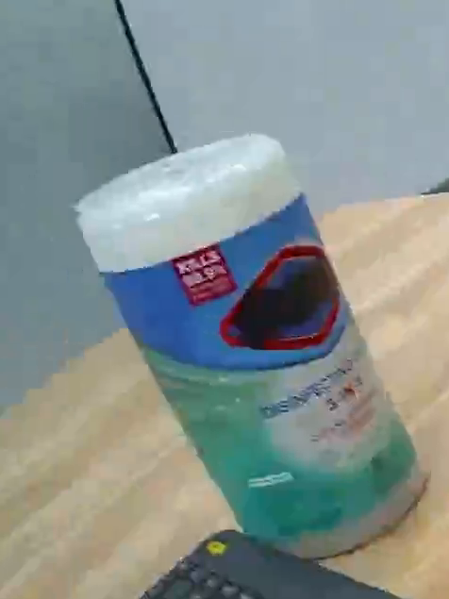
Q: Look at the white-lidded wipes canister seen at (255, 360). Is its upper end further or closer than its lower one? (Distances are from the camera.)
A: Closer
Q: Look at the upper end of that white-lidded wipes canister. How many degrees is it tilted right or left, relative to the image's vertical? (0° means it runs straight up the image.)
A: 23 deg left
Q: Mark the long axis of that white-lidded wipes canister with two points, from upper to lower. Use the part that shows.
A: (173, 154) and (344, 550)
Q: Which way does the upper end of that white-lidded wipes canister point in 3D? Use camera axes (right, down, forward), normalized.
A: x=-0.35, y=-0.90, z=-0.27
